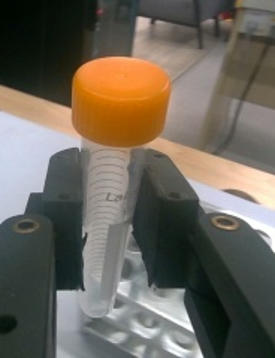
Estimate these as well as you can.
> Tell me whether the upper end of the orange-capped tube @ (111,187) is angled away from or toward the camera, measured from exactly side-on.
Toward the camera.
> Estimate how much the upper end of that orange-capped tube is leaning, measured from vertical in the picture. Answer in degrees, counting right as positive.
6
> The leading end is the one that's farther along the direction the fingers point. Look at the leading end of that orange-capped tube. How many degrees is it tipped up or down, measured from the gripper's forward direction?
Down by 61 deg.
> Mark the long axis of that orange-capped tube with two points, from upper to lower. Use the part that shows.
(124,58) and (98,317)
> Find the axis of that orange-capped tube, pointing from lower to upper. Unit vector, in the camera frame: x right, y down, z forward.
(0.12, -0.69, -0.72)
